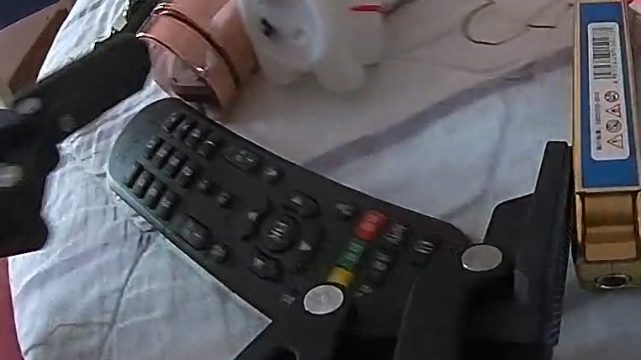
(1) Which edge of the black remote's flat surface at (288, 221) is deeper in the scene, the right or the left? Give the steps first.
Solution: Normal (right, down, forward): x=-0.40, y=-0.53, z=-0.74
Result: Left.
